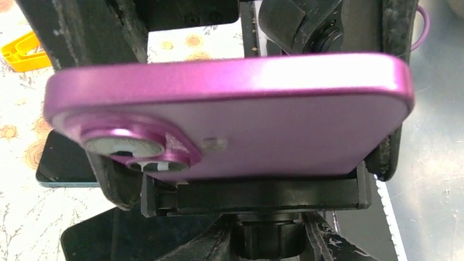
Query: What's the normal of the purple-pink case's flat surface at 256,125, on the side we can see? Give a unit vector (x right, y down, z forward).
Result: (0.00, 0.92, -0.39)
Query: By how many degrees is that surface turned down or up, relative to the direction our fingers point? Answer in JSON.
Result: {"direction": "down", "degrees": 25}
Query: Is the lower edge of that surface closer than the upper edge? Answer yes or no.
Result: No
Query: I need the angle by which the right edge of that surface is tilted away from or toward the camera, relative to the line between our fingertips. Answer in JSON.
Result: {"direction": "away", "degrees": 3}
